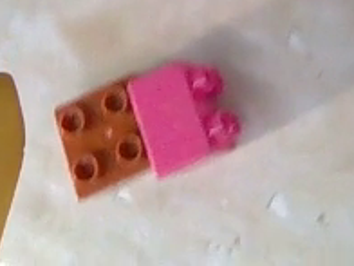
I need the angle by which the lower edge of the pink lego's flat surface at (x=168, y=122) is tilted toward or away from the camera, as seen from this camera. 3 degrees toward
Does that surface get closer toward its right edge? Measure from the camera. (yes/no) yes
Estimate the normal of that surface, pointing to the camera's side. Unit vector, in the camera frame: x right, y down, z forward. [-0.29, -0.03, -0.96]
